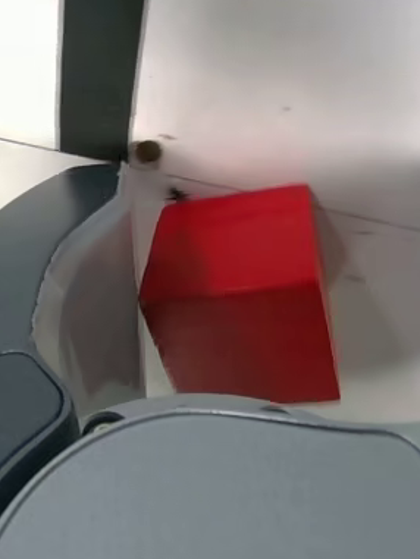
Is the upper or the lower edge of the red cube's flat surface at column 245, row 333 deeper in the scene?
lower
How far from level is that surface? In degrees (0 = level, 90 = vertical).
6°
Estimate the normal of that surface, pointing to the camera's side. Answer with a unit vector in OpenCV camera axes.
x=0.01, y=0.63, z=-0.78
